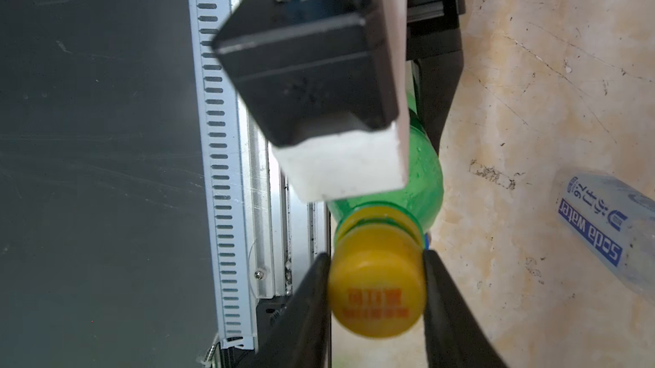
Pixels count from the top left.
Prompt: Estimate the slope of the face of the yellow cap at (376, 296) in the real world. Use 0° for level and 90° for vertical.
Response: 4 deg

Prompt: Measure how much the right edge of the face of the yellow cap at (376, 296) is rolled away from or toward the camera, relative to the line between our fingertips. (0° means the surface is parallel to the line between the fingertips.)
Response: toward by 1 deg

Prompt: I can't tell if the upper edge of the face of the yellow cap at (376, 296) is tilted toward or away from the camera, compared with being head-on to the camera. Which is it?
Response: toward

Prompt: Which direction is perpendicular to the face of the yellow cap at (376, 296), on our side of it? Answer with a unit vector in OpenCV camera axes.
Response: [-0.19, 0.47, -0.86]

